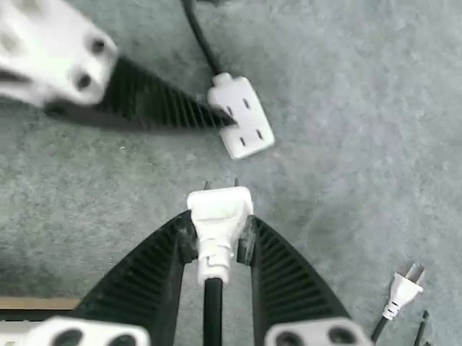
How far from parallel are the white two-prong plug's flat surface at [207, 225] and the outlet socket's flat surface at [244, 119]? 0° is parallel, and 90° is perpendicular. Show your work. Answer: Normal (right, down, forward): x=-0.03, y=-0.62, z=-0.78
Other normal: x=0.12, y=0.04, z=-0.99
Result: 42 deg
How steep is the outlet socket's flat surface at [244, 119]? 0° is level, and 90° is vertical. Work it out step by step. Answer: Normal (right, down, forward): x=0.12, y=0.04, z=-0.99
Up: x=0.23, y=0.12, z=-0.97
Result: 8 deg
